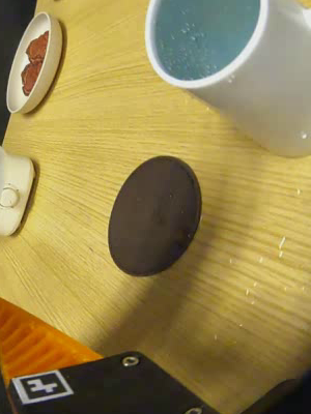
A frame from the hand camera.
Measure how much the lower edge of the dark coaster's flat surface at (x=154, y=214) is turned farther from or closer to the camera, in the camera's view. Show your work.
Normal (right, down, forward): x=-0.66, y=-0.20, z=-0.72
Result: 15° closer to the camera
